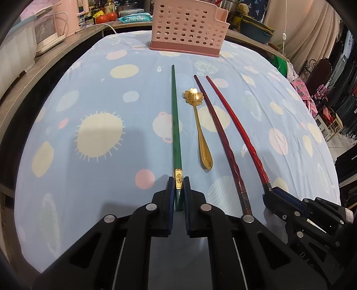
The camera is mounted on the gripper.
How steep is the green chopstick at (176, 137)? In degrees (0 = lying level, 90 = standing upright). 1 deg
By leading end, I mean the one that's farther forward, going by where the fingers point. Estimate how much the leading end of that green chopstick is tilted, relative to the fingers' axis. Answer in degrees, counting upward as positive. 45
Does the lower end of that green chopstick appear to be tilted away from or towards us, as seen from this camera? towards us
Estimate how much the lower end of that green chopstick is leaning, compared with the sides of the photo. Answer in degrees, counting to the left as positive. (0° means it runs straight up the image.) -3
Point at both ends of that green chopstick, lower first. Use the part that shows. (179, 210) and (172, 64)
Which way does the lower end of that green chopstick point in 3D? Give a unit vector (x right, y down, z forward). x=0.05, y=0.86, z=-0.50
